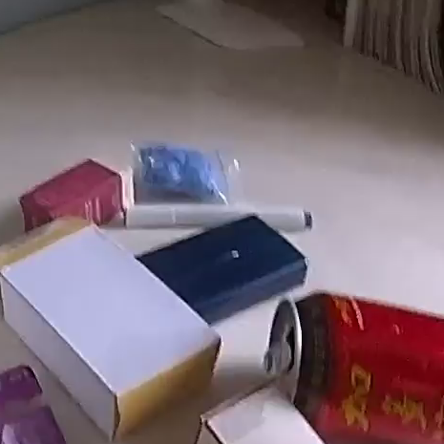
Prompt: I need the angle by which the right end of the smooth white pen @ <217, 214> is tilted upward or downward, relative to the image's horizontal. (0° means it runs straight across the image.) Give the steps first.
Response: Ends: right <312, 216>; left <121, 217>
Result: 0°

